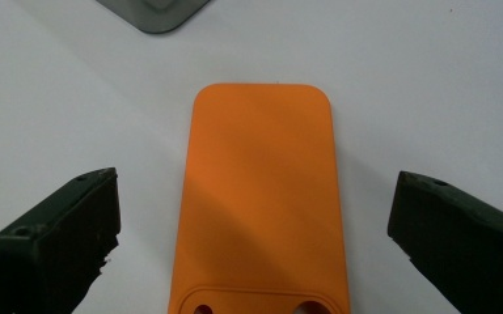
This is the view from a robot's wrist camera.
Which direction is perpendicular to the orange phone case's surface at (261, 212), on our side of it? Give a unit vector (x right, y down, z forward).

x=0.01, y=-0.38, z=-0.92

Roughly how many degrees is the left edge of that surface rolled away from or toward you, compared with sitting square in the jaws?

Away from me by 5 deg.

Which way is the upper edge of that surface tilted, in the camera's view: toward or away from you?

Away from me.

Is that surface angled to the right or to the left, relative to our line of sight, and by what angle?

To the right by 2 deg.

